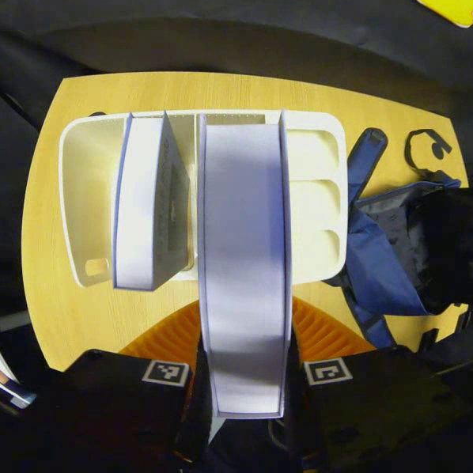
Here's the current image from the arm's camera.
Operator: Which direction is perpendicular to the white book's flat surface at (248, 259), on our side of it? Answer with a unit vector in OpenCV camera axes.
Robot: [-0.01, -0.01, -1.00]
